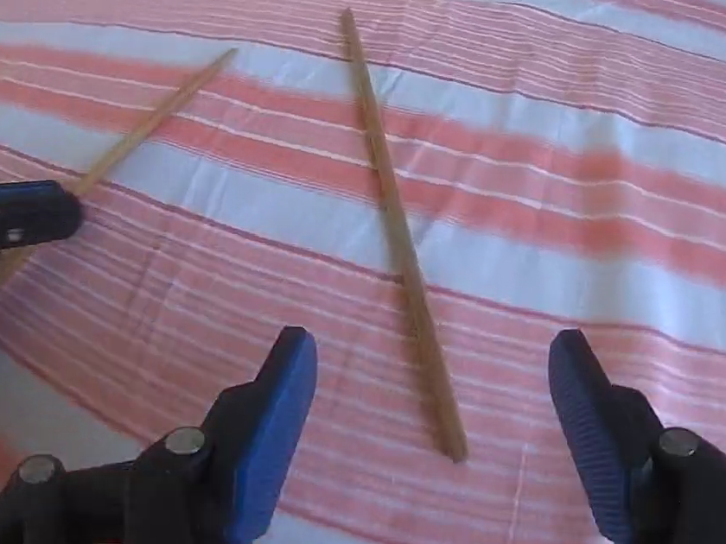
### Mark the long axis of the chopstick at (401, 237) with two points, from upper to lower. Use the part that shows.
(346, 9) and (460, 462)

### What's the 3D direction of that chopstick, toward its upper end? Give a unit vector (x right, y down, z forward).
[-0.16, -0.83, 0.53]

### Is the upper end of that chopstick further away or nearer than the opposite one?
Further away.

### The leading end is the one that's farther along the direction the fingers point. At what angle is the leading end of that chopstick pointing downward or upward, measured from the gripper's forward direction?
Up by 36°.

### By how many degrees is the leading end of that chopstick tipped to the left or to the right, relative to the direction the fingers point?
Left by 16°.

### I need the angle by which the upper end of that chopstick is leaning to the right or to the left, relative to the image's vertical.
Left by 14°.

